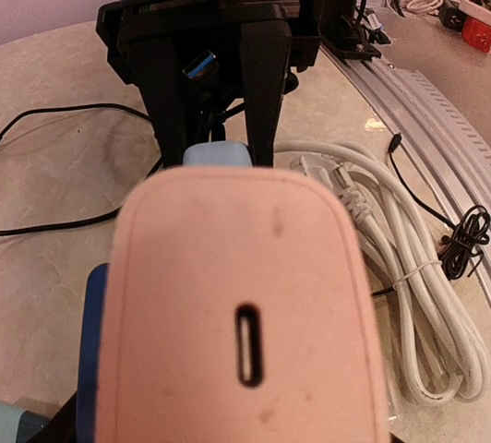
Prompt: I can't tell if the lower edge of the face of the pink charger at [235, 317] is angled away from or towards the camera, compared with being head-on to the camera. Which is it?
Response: towards

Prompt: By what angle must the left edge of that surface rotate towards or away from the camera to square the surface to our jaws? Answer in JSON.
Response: {"turn": "none", "degrees": 0}

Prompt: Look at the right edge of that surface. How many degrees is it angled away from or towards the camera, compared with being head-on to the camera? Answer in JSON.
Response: {"direction": "away", "degrees": 4}

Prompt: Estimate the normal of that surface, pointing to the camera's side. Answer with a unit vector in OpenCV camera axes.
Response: [0.09, -0.52, -0.85]

